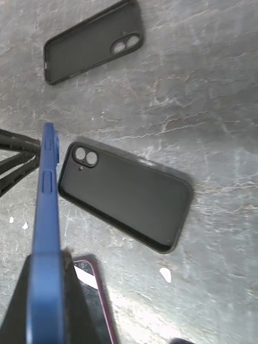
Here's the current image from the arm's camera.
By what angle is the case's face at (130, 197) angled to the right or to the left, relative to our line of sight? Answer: 16° left
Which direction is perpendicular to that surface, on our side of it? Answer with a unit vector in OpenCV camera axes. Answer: [-0.28, -0.07, -0.96]
